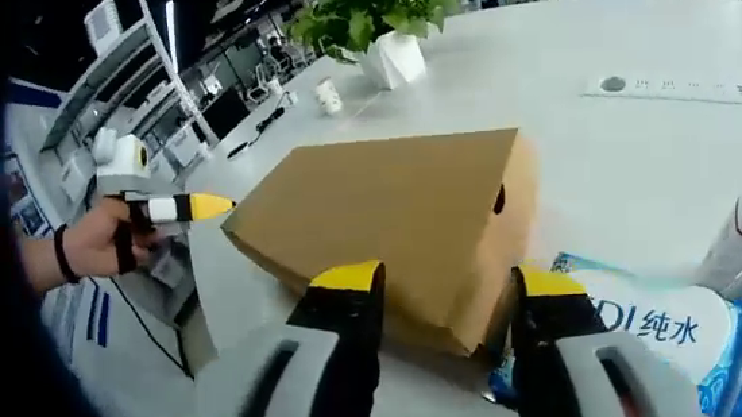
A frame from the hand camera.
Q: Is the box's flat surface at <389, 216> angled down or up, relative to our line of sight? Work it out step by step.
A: Normal (right, down, forward): [-0.48, -0.67, -0.57]
Result: up
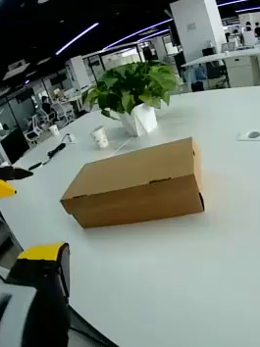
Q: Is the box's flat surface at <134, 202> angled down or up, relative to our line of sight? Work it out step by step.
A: Normal (right, down, forward): [-0.21, 0.59, -0.78]
Result: down
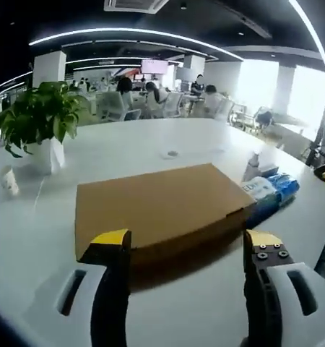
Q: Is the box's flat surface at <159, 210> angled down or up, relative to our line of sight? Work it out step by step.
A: Normal (right, down, forward): [0.03, -0.83, -0.56]
Result: up
